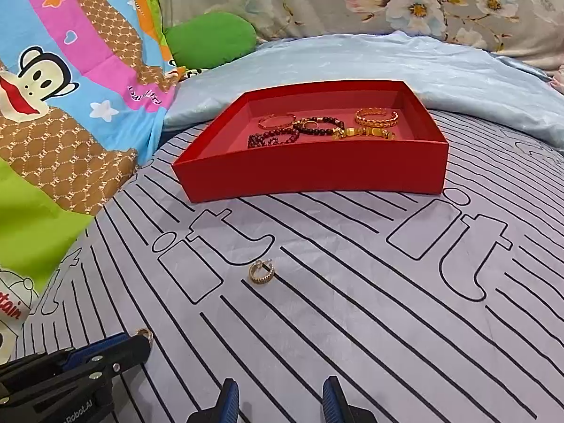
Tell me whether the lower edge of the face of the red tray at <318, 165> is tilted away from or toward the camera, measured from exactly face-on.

Away

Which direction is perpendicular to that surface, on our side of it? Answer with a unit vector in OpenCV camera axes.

[-0.18, 0.66, -0.73]

